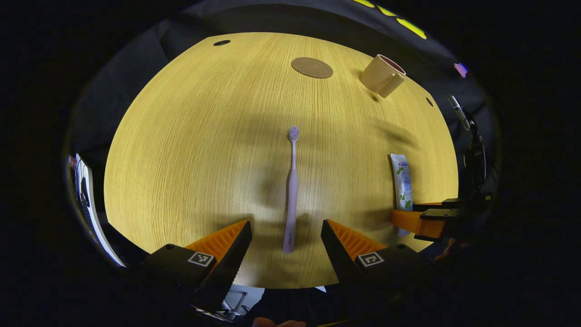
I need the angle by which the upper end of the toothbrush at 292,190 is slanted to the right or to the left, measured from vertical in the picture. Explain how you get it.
Ends: upper 294,126; lower 289,254
Result: 2° to the right
